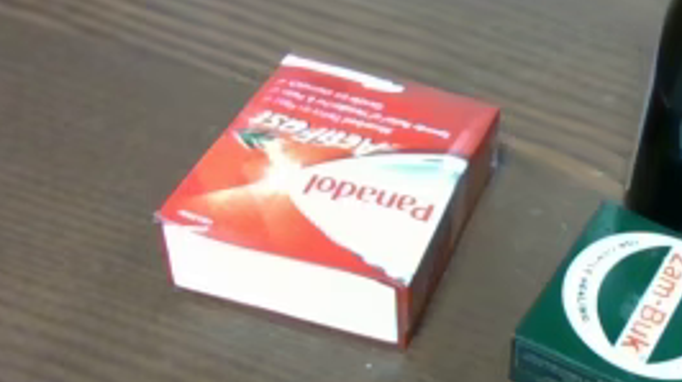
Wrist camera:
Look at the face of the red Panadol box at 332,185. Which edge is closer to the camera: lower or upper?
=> lower
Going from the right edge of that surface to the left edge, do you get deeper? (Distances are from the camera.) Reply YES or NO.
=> YES
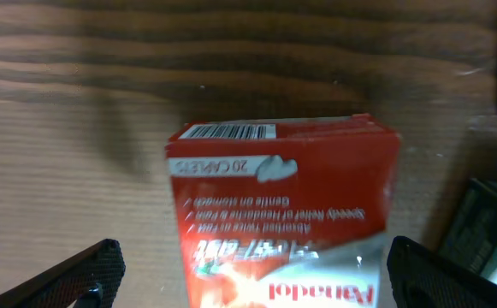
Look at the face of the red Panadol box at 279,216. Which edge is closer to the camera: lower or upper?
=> upper
